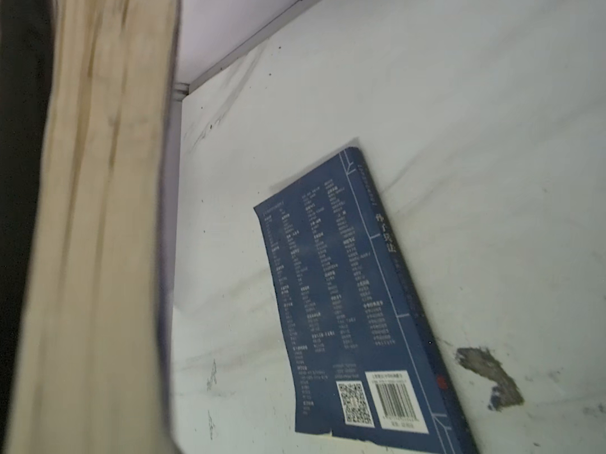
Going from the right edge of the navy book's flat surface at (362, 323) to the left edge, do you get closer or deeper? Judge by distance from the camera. deeper
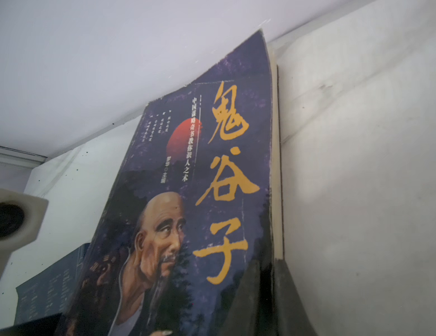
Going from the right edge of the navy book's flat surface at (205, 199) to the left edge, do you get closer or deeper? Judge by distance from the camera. deeper
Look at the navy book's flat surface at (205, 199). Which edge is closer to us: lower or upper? lower
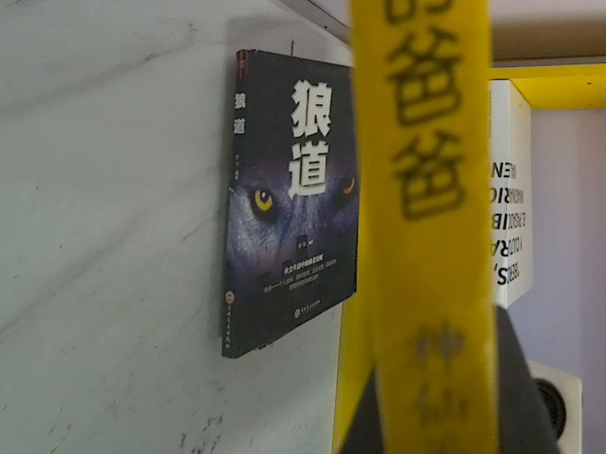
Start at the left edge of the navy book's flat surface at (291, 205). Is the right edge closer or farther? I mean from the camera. farther
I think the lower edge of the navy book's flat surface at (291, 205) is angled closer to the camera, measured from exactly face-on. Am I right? nope
